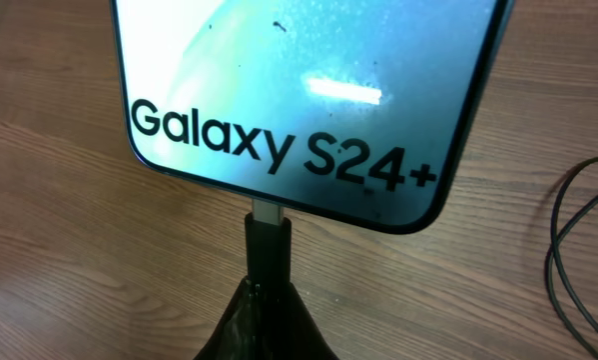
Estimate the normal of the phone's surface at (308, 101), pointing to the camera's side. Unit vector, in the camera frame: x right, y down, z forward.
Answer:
x=-0.28, y=0.39, z=-0.88
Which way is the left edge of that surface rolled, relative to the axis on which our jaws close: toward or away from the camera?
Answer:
away from the camera
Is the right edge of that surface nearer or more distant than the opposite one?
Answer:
nearer
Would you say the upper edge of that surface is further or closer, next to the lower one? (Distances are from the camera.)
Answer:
closer
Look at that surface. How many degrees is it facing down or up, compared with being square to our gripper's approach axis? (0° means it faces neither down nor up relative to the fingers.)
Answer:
0°
